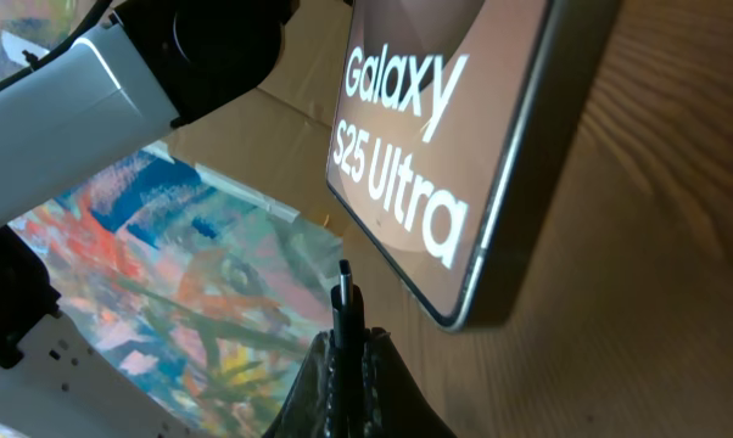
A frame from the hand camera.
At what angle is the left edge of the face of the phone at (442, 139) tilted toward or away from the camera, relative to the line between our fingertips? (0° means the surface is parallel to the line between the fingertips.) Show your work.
Normal (right, down, forward): [-0.93, -0.06, -0.36]
Line between the fingertips: [1.00, 0.01, 0.06]
Result: 72 deg away
